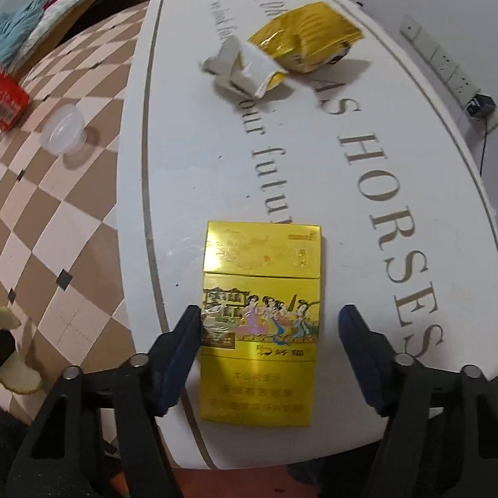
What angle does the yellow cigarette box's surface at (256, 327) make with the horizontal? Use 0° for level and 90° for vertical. 1°
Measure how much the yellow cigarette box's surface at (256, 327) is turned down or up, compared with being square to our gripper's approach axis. up by 28°
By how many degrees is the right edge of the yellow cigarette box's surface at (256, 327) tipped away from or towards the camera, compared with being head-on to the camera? towards by 4°
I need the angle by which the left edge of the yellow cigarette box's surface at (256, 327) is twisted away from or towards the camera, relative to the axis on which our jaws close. away by 1°
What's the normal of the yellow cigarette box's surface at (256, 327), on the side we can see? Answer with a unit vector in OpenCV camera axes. x=-0.09, y=-0.21, z=-0.97
